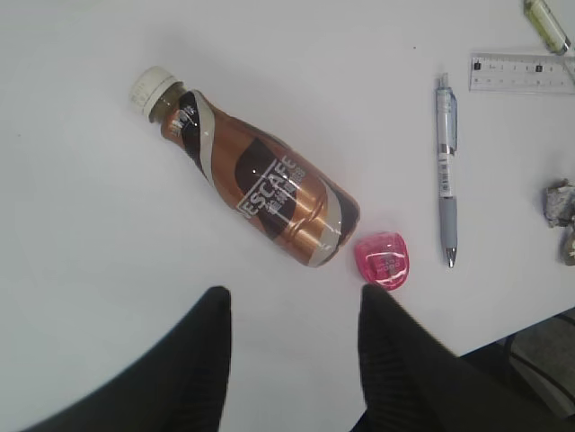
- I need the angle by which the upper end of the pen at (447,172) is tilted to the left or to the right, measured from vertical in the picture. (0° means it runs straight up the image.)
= Left by 1°.
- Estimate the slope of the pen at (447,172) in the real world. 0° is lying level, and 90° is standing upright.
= 0°.
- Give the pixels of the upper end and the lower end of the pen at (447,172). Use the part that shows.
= (445,74) and (449,267)
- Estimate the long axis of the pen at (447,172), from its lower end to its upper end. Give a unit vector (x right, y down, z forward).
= (-0.04, -1.00, -0.07)
